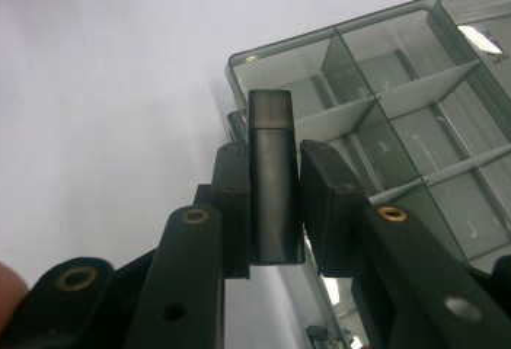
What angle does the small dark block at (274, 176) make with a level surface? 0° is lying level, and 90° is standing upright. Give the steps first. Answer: Ends: lower (277, 264); upper (271, 89)
Axis, upper to lower (right, down, forward): [0.01, 0.90, -0.44]
Up: [0.01, -0.32, -0.95]
Result: 8°
